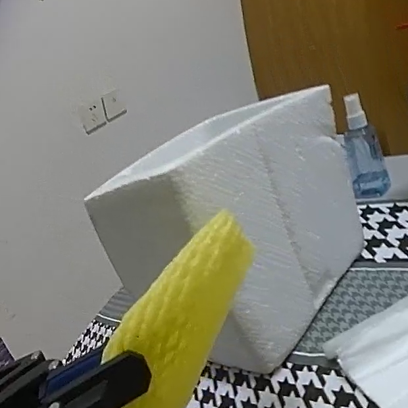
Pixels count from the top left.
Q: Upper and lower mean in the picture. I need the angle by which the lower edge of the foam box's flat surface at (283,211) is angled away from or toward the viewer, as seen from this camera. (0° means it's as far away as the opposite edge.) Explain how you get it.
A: Normal (right, down, forward): x=0.60, y=-0.05, z=-0.80
Result: 2 deg toward.
